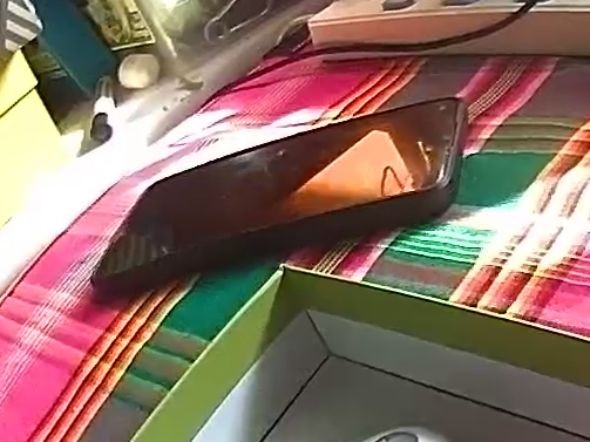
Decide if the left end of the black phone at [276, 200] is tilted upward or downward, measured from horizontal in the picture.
Down.
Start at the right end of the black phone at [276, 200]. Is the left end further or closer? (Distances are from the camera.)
Further.
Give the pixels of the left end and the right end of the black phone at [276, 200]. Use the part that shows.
[85, 272] and [473, 144]
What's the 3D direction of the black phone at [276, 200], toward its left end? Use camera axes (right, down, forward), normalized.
x=-0.90, y=0.26, z=0.35
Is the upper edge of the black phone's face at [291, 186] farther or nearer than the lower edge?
Farther.
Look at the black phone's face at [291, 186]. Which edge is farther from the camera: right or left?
Left.
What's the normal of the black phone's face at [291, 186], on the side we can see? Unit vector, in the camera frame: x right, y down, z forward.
x=-0.40, y=-0.77, z=-0.49
